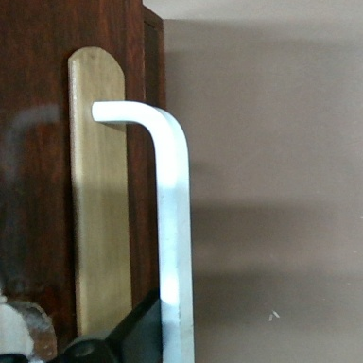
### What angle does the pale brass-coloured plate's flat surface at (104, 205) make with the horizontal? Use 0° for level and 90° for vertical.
80°

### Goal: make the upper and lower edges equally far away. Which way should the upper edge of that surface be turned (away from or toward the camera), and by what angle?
turn it 1° toward the camera

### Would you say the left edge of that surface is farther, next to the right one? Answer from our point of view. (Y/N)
N

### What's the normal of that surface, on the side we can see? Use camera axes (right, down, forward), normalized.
x=0.80, y=-0.04, z=-0.60

